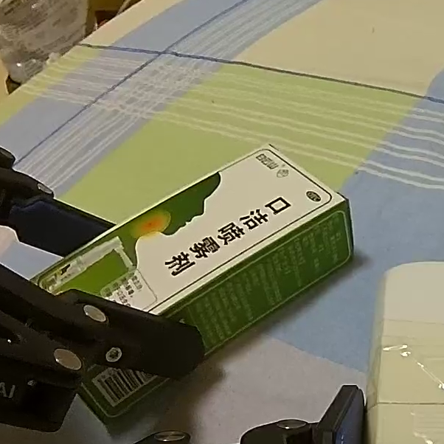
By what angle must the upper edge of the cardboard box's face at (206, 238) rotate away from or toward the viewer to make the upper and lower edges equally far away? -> turn it 48 degrees toward the viewer
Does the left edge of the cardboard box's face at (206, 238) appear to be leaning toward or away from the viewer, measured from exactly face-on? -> away from the viewer
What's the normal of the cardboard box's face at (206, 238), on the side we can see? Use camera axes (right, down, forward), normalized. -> x=-0.23, y=-0.74, z=-0.64
